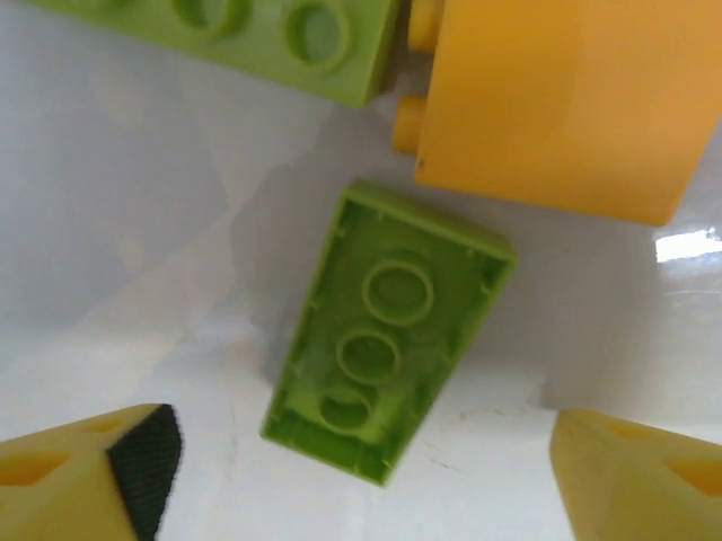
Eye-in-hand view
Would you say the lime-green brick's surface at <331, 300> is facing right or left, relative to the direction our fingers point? left
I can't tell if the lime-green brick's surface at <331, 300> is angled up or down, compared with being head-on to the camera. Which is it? down
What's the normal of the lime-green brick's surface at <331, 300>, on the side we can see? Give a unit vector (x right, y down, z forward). x=-0.18, y=0.39, z=-0.90
